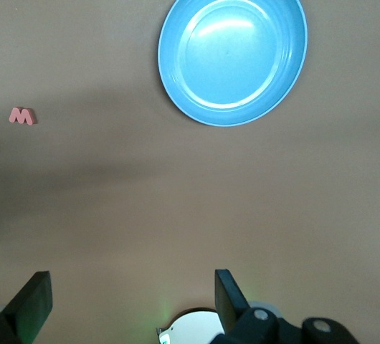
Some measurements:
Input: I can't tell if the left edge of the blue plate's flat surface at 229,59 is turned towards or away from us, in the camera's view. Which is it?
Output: Towards us
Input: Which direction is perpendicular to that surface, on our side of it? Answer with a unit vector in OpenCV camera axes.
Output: [0.11, 0.39, -0.92]
